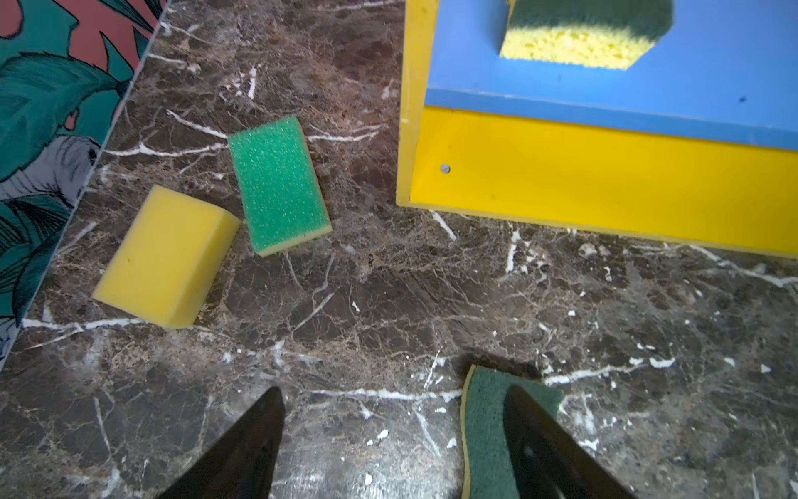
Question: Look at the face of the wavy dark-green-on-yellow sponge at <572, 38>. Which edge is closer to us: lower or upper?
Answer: upper

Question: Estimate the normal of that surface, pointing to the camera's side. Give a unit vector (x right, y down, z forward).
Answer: [-0.12, 0.96, -0.25]

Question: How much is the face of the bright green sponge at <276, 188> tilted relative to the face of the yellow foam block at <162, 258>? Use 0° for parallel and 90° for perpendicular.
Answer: 1 degree

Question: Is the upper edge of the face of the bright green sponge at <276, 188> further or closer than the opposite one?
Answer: further

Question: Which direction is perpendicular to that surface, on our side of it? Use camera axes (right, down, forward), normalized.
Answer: [0.05, -0.24, -0.97]

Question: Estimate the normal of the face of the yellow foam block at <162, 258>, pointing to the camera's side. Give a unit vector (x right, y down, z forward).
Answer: [0.04, -0.24, -0.97]

